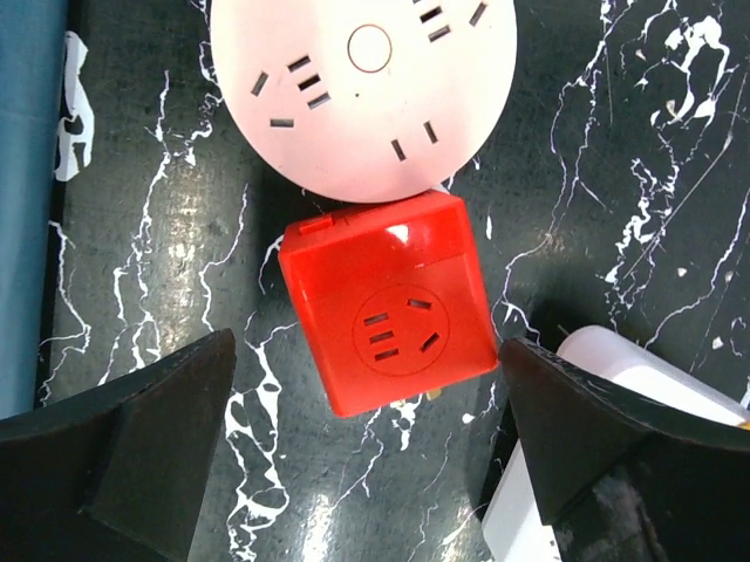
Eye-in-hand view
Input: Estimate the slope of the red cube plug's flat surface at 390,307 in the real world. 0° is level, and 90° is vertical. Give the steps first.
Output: Normal (right, down, forward): [0.13, 0.26, -0.96]
Up: [0.13, 0.27, -0.95]
Result: 1°
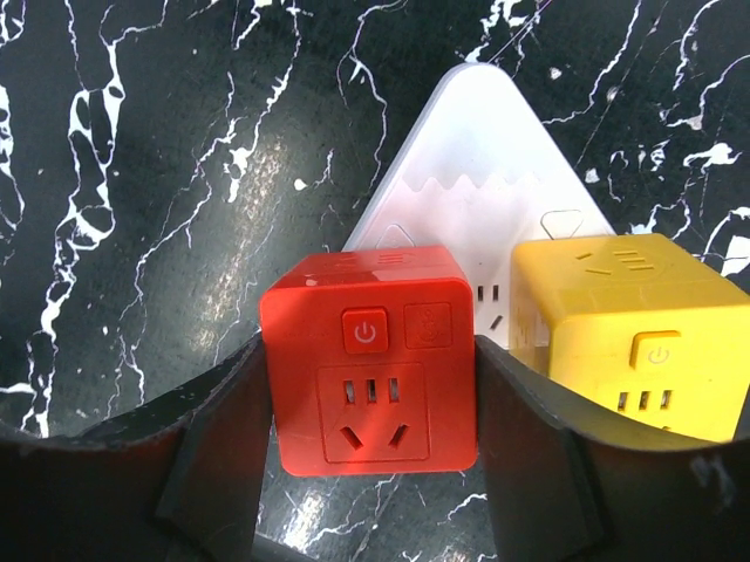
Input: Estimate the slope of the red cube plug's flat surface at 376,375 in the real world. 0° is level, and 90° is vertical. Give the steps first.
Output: Normal (right, down, forward): [-0.04, 0.24, -0.97]
Up: [-0.07, 0.22, -0.97]
Result: 3°
